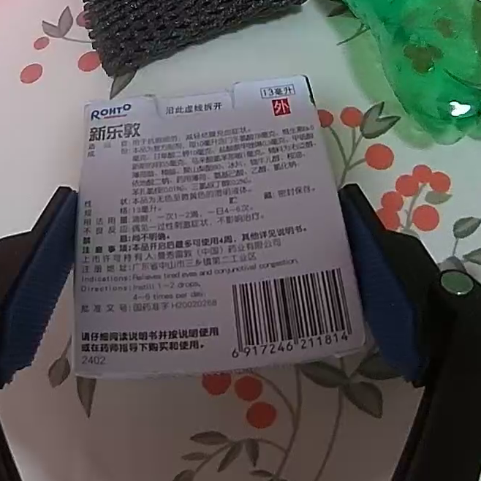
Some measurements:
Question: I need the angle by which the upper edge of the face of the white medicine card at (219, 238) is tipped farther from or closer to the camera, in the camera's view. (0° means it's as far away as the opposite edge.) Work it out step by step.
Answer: Normal (right, down, forward): [-0.03, -0.32, -0.95]
Result: Farther by 19 deg.

